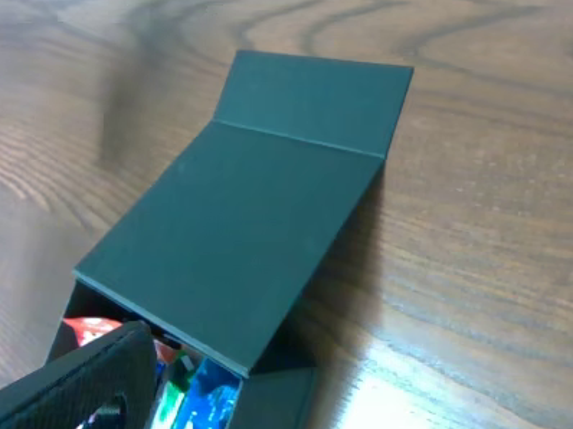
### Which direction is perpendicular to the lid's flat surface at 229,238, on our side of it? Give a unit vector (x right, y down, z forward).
x=-0.39, y=-0.59, z=-0.71

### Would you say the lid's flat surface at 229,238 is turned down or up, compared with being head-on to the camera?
Up

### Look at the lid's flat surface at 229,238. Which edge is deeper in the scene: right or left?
Left

